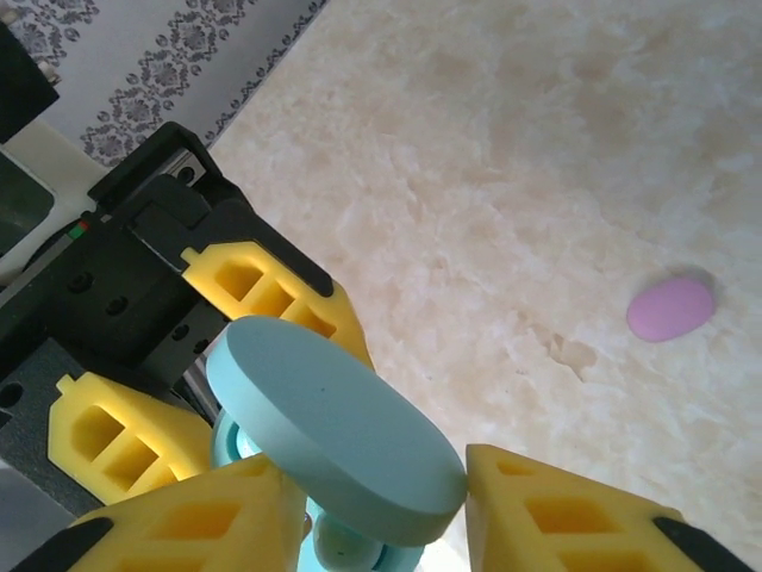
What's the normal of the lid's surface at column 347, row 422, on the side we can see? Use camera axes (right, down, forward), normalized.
x=0.52, y=-0.80, z=-0.30
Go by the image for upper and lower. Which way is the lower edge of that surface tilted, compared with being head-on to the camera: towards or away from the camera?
Towards.
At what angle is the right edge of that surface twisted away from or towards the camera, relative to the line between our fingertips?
32 degrees away.
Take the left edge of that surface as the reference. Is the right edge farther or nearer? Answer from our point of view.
Farther.
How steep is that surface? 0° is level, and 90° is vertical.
75 degrees.
